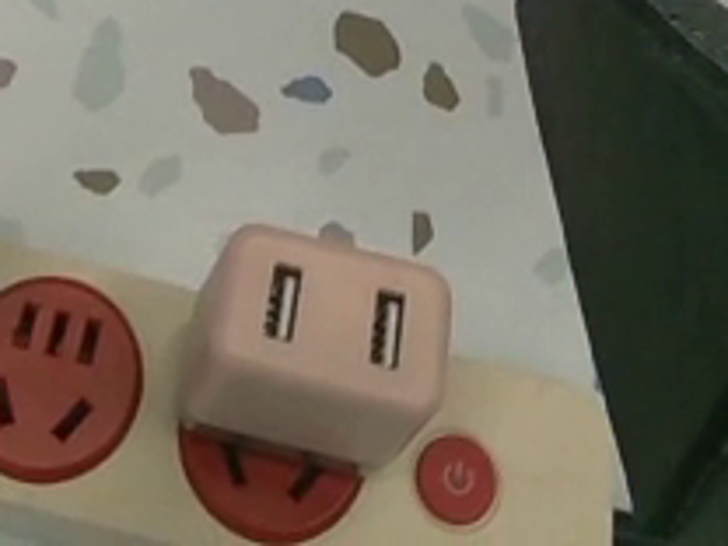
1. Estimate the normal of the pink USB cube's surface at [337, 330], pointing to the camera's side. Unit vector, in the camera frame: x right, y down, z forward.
[0.19, -0.24, -0.95]
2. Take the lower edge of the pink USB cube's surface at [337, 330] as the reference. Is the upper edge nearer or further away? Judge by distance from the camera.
further away
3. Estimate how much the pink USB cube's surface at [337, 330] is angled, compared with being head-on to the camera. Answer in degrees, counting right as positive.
10
